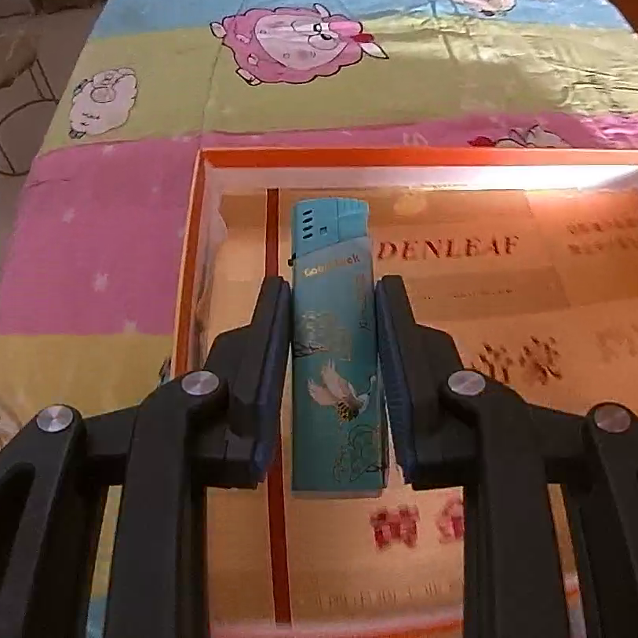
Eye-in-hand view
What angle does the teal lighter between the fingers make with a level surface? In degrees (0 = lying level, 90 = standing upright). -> 5°
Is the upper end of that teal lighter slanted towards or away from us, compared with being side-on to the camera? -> away
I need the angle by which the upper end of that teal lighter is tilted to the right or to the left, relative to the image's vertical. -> 1° left
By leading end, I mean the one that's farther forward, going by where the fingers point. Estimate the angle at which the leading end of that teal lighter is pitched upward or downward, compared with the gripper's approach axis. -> 38° up
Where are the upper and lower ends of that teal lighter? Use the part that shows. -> (x=334, y=197) and (x=341, y=497)
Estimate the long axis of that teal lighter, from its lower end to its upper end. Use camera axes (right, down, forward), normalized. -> x=0.00, y=-0.95, z=0.32
